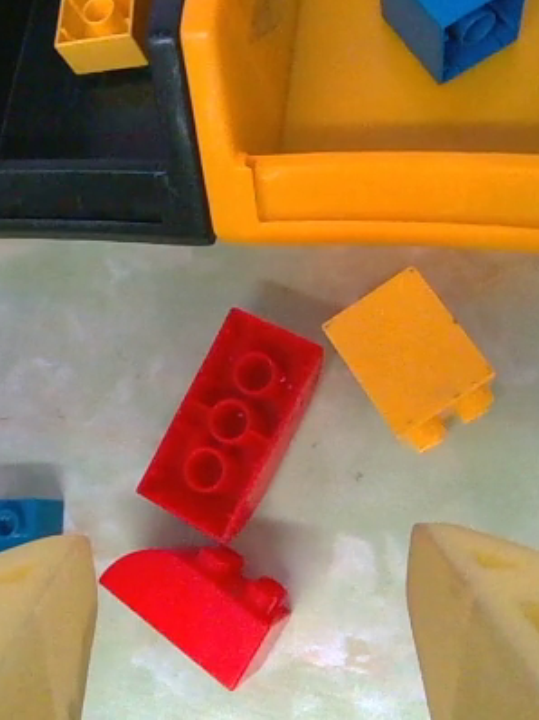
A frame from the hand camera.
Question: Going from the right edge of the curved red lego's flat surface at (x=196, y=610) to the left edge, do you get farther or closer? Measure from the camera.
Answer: farther

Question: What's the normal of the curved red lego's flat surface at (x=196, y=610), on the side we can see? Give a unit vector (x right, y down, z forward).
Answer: x=-0.21, y=-0.18, z=-0.96

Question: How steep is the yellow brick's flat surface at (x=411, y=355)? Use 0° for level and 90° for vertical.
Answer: 1 degree

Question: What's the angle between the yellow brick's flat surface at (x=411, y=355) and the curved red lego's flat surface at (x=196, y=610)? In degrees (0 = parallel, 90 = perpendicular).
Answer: 1 degree

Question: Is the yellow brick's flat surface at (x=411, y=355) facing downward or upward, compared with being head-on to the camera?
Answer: up

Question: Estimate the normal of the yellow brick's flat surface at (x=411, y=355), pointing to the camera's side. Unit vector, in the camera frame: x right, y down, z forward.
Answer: x=-0.22, y=-0.20, z=-0.96

